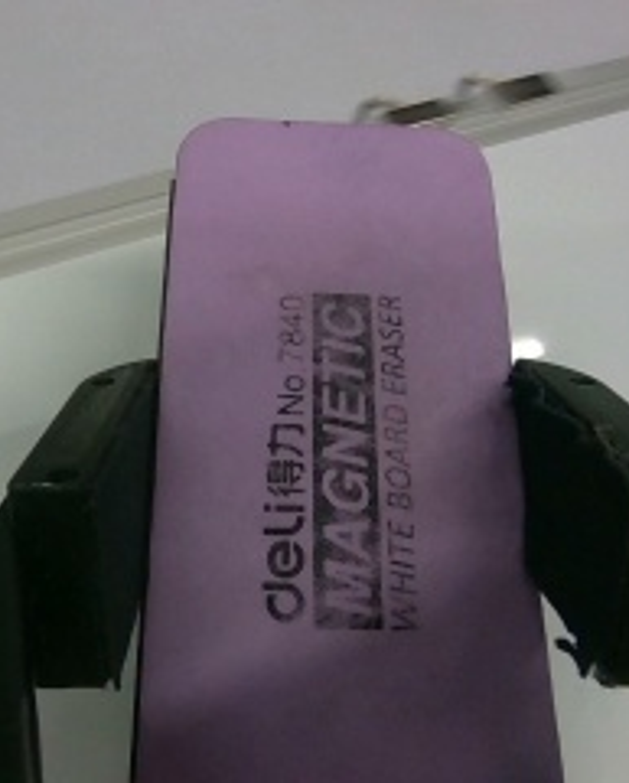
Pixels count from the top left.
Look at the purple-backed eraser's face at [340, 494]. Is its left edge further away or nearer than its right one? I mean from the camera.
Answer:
nearer
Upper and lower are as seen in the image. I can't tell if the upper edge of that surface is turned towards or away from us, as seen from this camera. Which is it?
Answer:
away from us
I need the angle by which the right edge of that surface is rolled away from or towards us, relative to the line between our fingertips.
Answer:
away from us by 3°
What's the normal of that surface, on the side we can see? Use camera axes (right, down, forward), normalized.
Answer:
(0.12, -0.37, -0.92)
